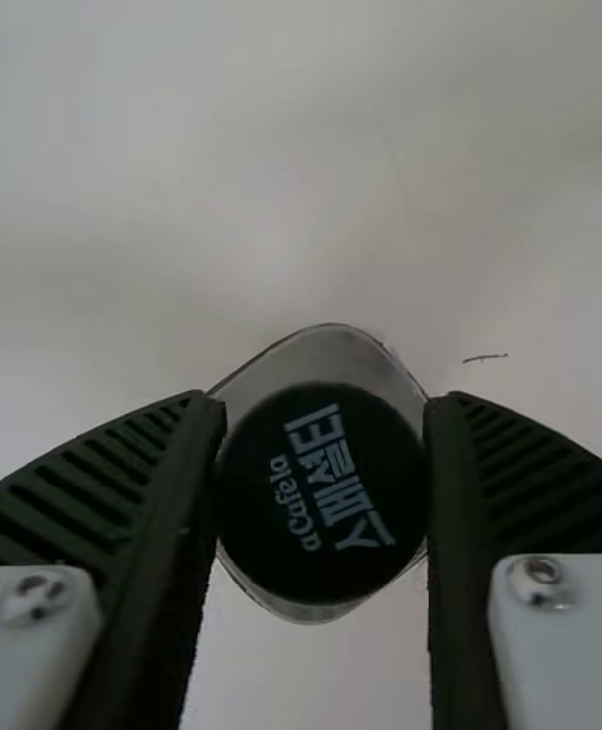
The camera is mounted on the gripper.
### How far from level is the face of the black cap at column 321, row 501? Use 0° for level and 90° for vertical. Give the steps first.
Normal (right, down, forward): x=-0.05, y=0.05, z=-1.00
Up: x=0.00, y=-0.06, z=-1.00
Result: 7°.

